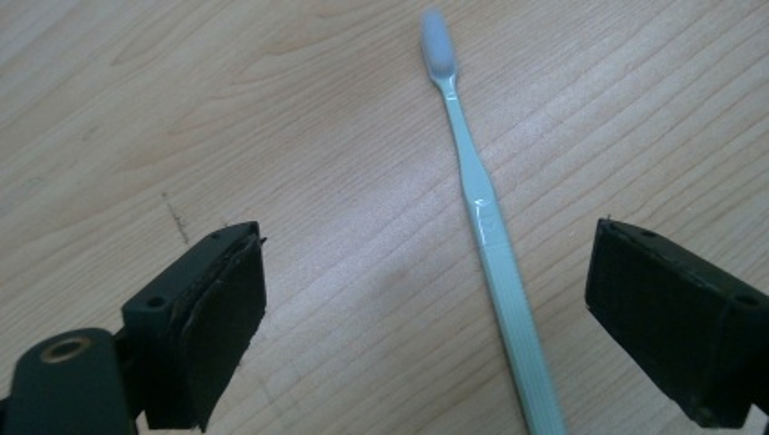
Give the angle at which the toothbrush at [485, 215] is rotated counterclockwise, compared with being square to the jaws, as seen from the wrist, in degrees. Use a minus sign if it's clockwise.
15

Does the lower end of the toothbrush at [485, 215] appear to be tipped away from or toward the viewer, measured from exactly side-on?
toward

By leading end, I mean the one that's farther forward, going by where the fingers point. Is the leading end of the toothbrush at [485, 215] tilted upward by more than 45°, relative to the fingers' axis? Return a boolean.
true

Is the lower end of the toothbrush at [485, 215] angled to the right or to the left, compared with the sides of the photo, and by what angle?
16° right

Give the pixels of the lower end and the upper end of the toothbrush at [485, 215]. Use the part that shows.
[549, 434] and [424, 11]

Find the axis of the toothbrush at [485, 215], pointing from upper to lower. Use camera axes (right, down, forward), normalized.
x=0.24, y=0.95, z=-0.18

